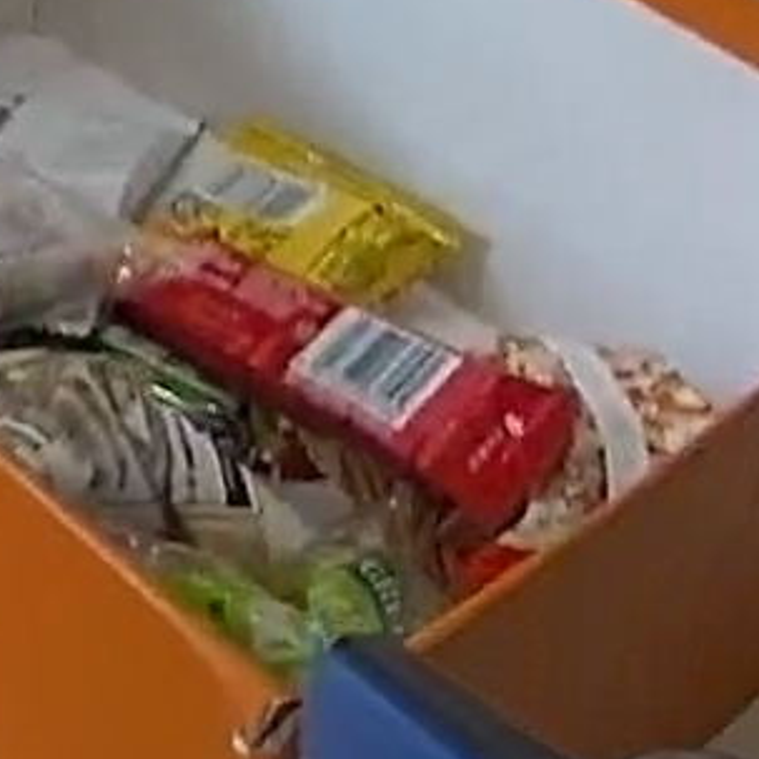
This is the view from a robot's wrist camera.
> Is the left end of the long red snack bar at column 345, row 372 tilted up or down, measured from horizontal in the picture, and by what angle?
up by 28°
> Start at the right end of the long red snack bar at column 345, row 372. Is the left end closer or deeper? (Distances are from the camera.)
deeper
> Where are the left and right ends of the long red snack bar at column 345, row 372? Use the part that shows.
column 135, row 262 and column 553, row 483
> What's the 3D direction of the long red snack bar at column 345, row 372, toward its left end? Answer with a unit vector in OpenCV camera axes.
x=-0.65, y=-0.34, z=0.68
